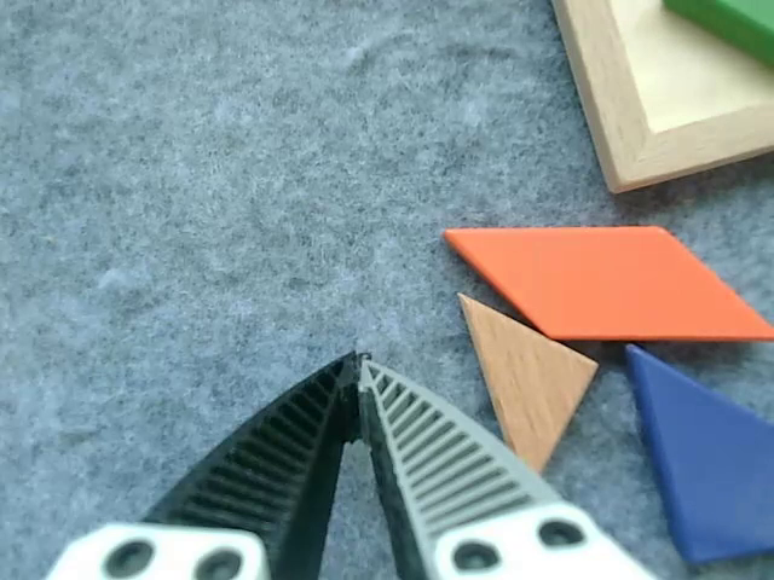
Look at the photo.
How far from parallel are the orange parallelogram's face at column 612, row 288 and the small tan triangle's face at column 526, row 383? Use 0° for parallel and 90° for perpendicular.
0°
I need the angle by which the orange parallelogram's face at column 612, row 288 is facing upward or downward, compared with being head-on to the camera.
up by 5°
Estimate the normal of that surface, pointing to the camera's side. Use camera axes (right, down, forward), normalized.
(-0.12, -0.09, -0.99)
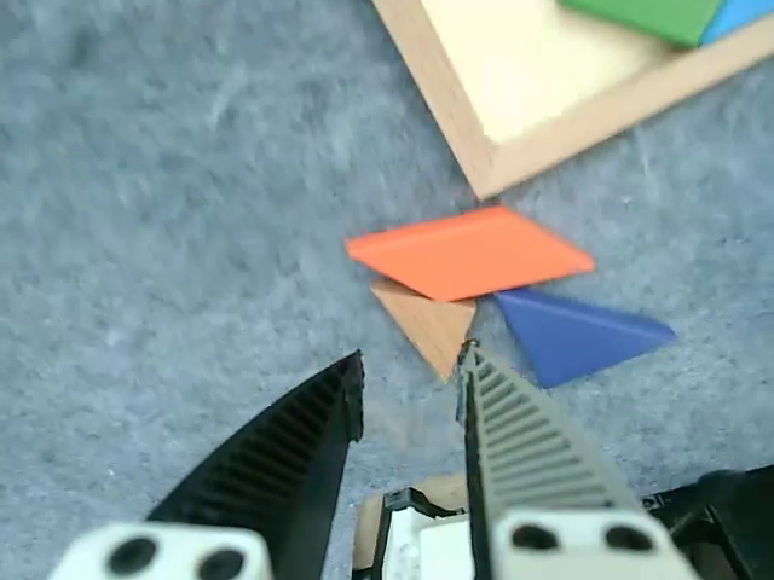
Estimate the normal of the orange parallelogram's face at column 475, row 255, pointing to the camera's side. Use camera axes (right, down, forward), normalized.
(0.03, 0.52, -0.85)
